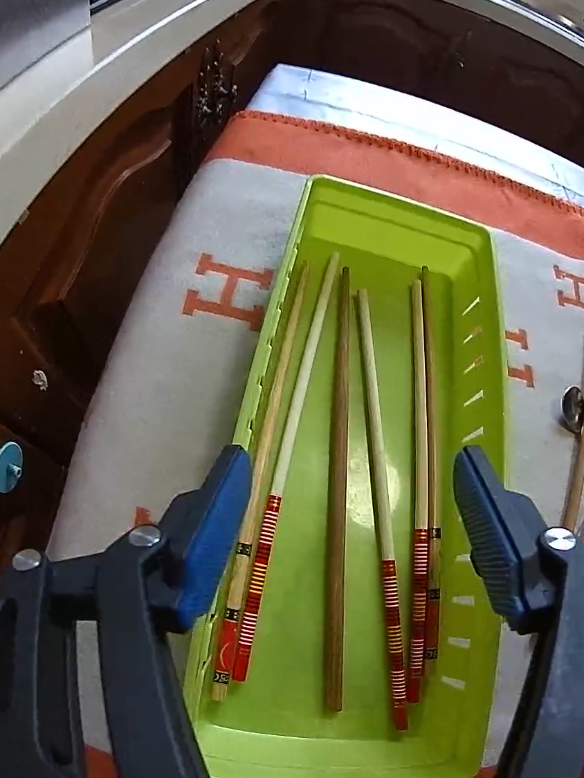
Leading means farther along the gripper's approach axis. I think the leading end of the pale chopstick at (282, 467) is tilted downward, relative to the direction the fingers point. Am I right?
no
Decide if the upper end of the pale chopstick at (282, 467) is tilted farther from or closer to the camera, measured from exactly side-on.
farther from the camera
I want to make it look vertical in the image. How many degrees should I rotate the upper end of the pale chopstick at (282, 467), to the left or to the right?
turn it 13° to the left
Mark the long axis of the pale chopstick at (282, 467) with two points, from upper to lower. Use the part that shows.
(335, 251) and (236, 680)
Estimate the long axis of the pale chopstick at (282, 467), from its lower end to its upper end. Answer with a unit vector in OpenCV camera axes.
x=0.22, y=-0.89, z=0.40
